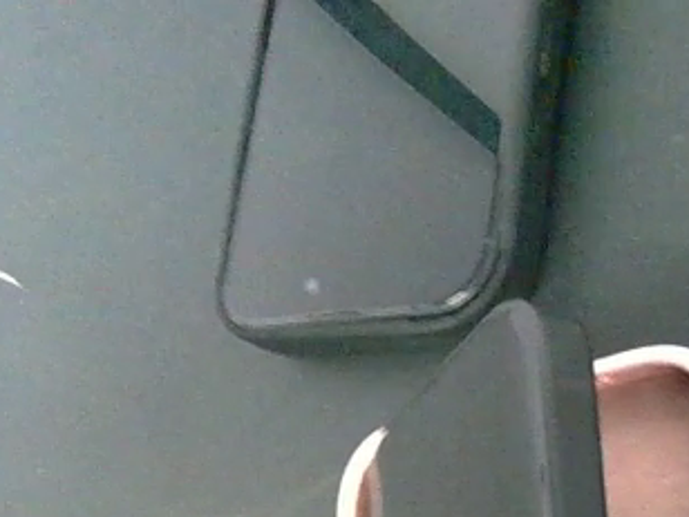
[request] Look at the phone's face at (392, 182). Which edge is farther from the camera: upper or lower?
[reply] Upper
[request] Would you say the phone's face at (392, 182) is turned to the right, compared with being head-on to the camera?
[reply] No
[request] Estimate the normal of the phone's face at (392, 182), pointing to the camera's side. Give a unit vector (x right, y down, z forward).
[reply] (-0.65, -0.37, -0.67)
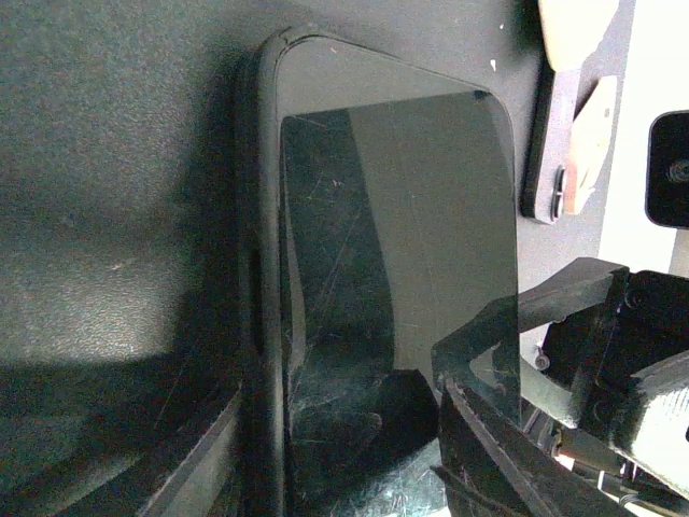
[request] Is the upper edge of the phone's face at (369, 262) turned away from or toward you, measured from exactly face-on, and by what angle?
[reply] 0°
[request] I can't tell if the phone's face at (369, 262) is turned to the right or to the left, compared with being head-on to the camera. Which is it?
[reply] Right
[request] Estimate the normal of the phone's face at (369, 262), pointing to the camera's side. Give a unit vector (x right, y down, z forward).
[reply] (0.63, -0.01, -0.78)
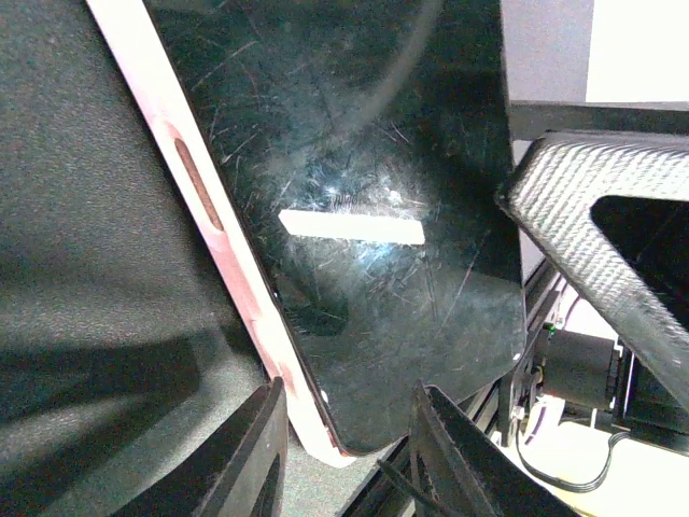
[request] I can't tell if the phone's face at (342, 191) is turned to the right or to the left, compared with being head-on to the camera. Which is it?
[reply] Right
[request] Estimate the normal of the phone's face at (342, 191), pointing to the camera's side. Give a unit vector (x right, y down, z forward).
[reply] (0.52, 0.17, -0.83)
